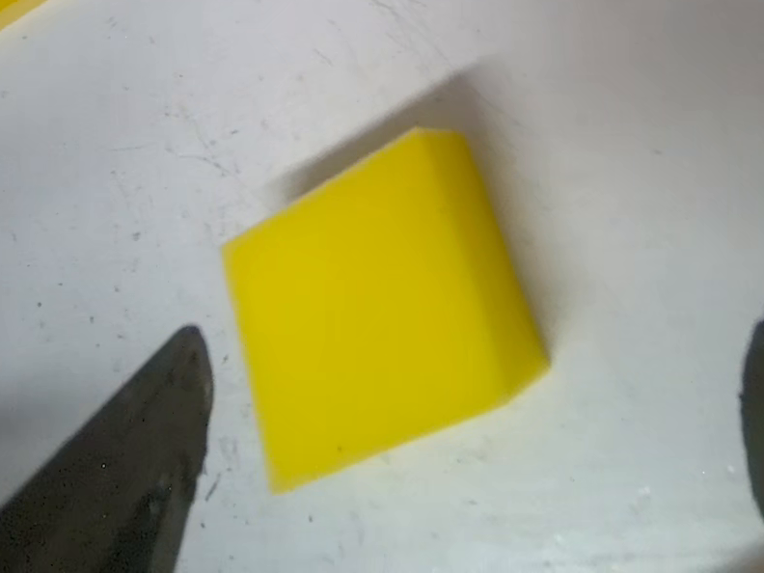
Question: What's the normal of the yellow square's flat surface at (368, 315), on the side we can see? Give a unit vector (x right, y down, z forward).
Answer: (-0.60, 0.15, -0.78)

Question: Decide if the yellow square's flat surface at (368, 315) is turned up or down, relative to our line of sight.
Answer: down

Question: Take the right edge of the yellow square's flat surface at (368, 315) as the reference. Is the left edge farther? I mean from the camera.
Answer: yes

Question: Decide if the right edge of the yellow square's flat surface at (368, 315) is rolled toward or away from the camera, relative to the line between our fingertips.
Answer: toward

